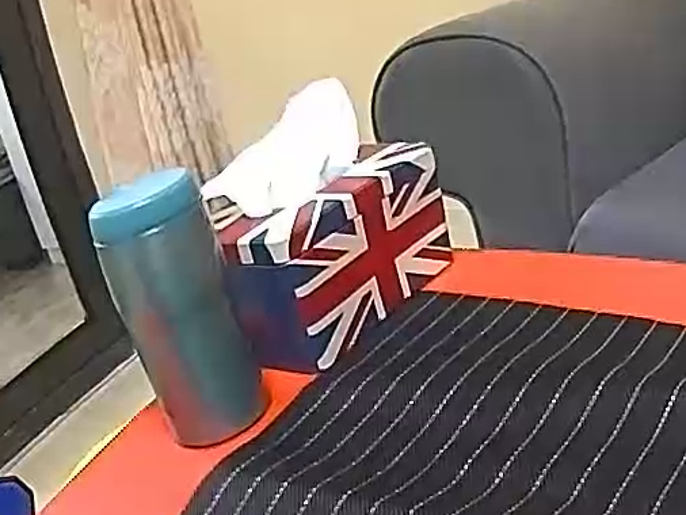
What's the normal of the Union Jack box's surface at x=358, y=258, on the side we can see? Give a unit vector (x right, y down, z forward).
[0.76, 0.05, -0.65]

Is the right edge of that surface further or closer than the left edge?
Further.

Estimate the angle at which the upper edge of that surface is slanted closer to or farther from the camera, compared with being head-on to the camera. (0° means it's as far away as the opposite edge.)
5 degrees closer to the camera.

